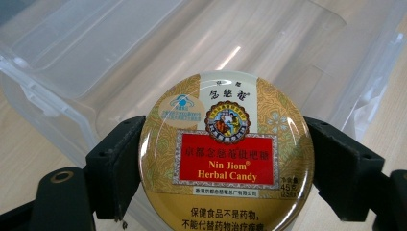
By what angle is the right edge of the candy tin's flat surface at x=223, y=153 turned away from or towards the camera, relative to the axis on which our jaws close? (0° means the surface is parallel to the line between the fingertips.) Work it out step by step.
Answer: Normal (right, down, forward): x=-0.01, y=-0.22, z=-0.98
Line between the fingertips: x=1.00, y=0.00, z=0.00
Result: 0°.
